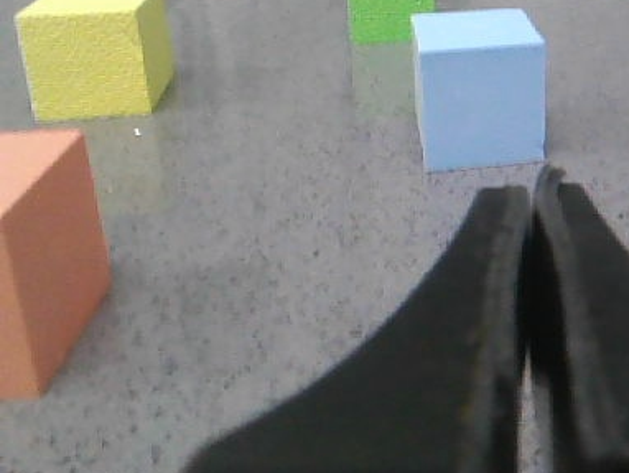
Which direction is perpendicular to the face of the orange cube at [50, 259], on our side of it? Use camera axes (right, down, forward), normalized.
x=0.98, y=-0.02, z=-0.17
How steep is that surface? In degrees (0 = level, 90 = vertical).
90 degrees.
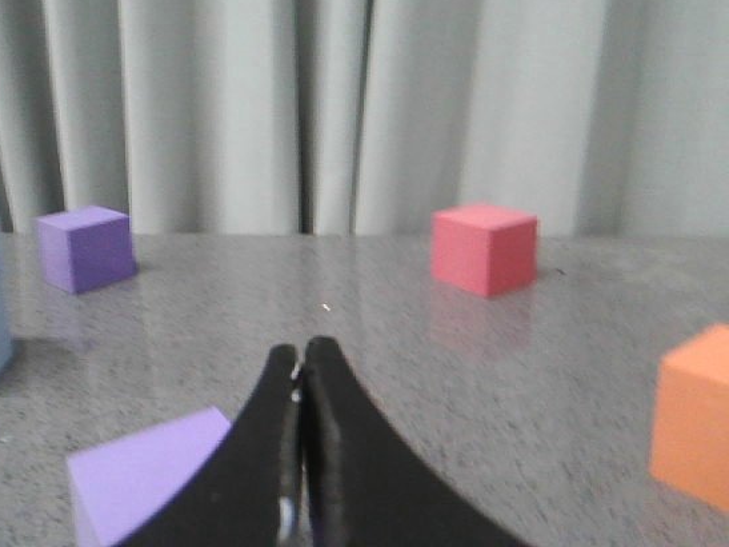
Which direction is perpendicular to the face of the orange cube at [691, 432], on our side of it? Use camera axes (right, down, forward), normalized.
x=-0.76, y=0.25, z=-0.60
